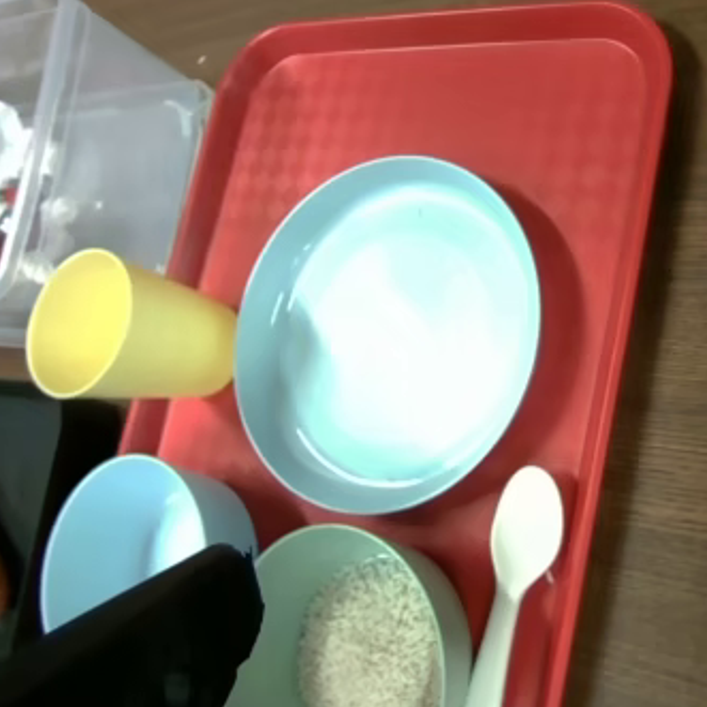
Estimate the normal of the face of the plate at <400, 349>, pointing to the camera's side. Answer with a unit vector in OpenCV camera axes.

x=-0.62, y=-0.16, z=-0.77

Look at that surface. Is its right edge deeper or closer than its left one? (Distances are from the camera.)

Closer.

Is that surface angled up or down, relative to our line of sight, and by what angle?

Up by 12 degrees.

